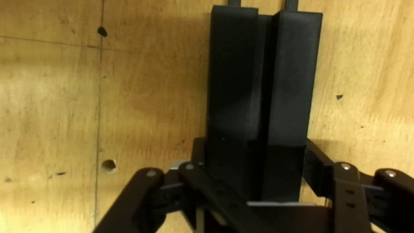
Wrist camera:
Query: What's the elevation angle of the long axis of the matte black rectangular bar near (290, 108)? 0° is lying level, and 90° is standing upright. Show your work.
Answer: Ends: upper (302, 9); lower (279, 202)
Axis, lower to upper (right, down, forward): x=0.04, y=-0.98, z=-0.21
Up: x=0.03, y=0.17, z=-0.99
Result: 3 degrees
